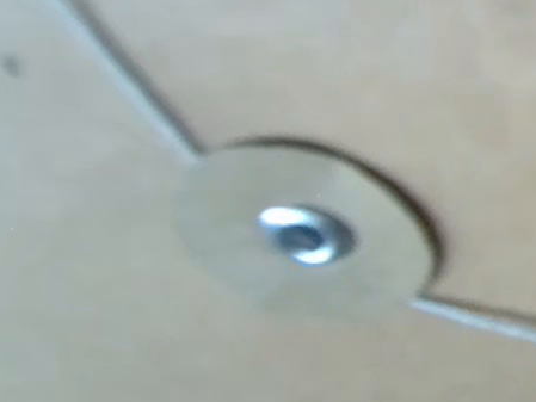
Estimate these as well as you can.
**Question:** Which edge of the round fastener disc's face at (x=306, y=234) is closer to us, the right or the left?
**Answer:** right

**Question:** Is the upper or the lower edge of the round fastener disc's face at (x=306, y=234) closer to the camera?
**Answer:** upper

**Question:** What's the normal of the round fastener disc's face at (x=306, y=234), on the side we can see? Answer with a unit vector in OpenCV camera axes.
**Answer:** [-0.57, 0.64, -0.52]

